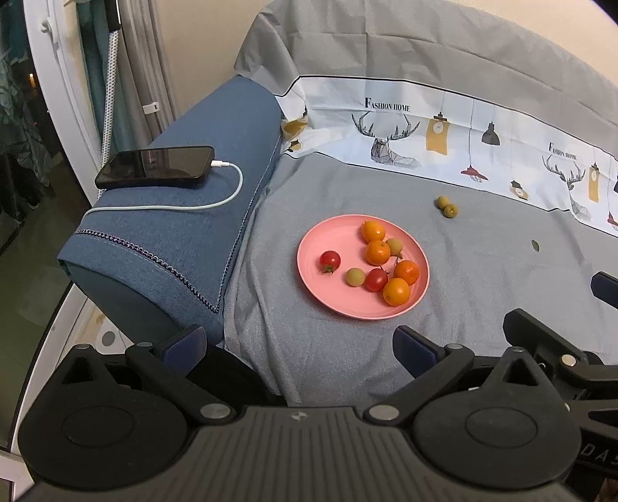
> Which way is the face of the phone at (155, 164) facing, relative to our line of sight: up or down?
up
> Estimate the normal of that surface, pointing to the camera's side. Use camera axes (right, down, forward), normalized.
(0.12, -0.62, -0.77)
